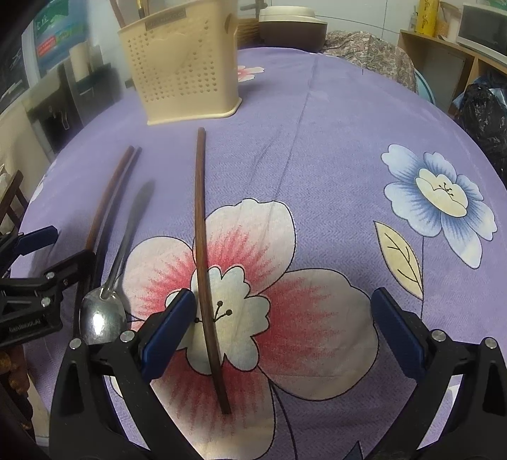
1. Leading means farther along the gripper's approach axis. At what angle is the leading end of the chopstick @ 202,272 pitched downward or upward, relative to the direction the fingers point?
upward by 41°
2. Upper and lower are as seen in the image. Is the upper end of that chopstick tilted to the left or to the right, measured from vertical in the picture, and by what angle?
to the left by 5°
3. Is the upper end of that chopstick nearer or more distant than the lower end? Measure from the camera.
more distant
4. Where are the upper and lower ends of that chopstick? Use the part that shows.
203,127 and 227,414
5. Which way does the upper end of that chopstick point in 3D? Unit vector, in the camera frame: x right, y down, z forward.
(-0.17, -0.81, 0.56)
